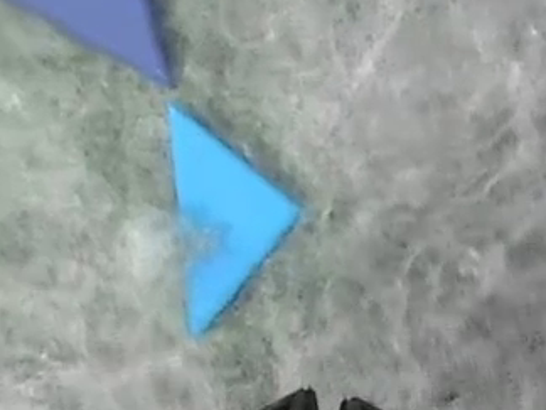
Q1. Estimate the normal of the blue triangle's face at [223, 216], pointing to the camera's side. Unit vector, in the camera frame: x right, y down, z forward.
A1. x=-0.17, y=-0.08, z=-0.98

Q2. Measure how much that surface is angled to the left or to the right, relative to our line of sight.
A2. Left by 13°.

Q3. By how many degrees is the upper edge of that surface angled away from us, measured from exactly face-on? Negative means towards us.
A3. 3

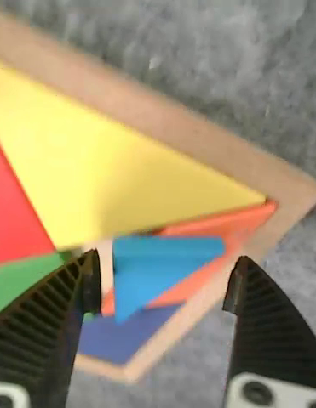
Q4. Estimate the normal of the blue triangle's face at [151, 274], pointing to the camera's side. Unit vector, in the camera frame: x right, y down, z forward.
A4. x=0.11, y=0.66, z=-0.74

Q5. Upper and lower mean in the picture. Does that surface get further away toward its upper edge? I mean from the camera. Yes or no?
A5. No.

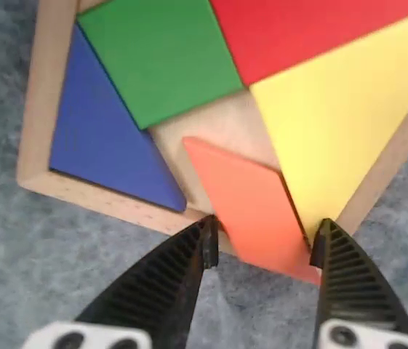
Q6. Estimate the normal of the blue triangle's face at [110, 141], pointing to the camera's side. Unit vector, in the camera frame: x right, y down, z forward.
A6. x=-0.12, y=0.40, z=-0.91

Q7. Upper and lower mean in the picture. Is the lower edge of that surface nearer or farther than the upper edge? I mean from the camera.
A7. Farther.

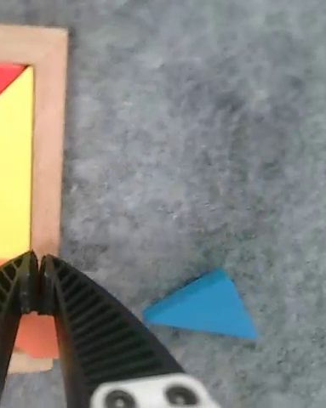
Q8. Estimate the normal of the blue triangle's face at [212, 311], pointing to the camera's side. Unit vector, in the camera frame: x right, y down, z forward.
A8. x=0.29, y=0.31, z=-0.91

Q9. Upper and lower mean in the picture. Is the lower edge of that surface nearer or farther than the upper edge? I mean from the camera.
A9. Farther.

